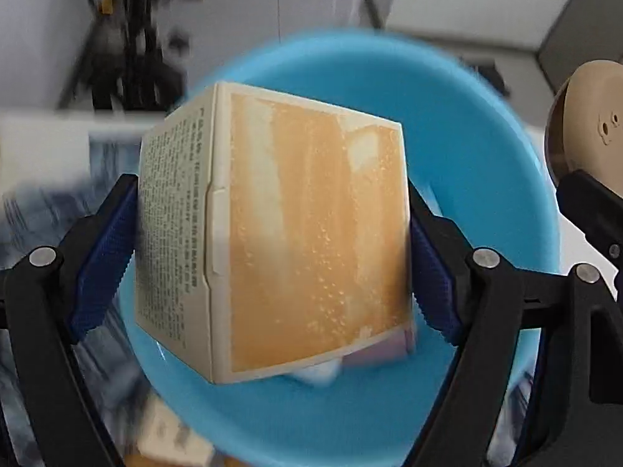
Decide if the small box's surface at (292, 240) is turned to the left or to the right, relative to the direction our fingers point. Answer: to the right
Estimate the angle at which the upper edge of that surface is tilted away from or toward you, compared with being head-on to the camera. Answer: toward me by 2°
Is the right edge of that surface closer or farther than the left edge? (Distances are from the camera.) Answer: farther
